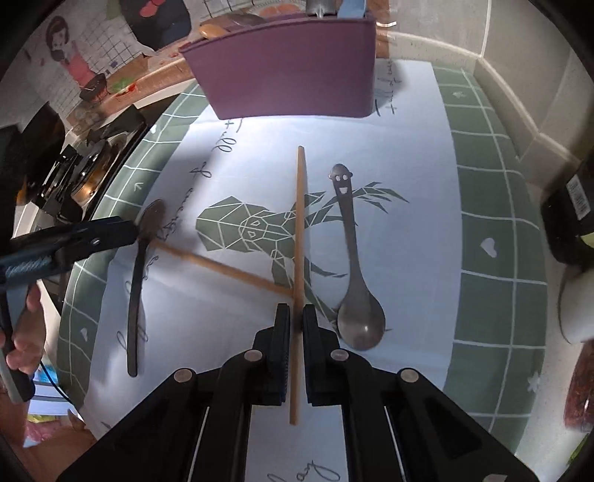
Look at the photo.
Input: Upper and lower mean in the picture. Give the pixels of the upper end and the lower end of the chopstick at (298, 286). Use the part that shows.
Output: (301, 146) and (294, 425)
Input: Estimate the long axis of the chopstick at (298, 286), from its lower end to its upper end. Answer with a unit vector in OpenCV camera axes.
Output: x=0.03, y=-0.91, z=0.42
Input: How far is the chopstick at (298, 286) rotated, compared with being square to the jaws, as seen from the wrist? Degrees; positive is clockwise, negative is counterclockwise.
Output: 2
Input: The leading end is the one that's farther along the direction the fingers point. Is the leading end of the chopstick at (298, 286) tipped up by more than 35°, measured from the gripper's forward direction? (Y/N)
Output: Y
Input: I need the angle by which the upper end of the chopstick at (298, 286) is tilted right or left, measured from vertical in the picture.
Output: 2° right
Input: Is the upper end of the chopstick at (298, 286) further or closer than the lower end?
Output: Further
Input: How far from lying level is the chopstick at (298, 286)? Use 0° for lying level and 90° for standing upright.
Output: 1°
